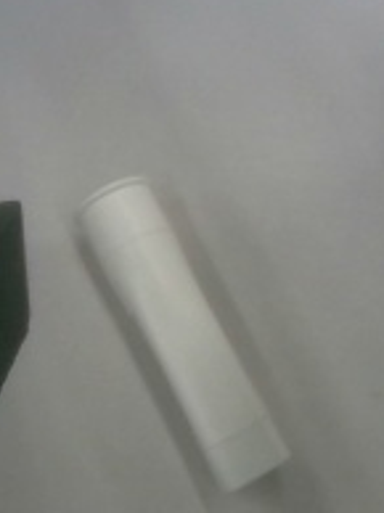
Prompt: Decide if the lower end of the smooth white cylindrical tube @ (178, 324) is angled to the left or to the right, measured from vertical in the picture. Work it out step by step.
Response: Ends: lower (260, 476); upper (104, 187)
Result: right

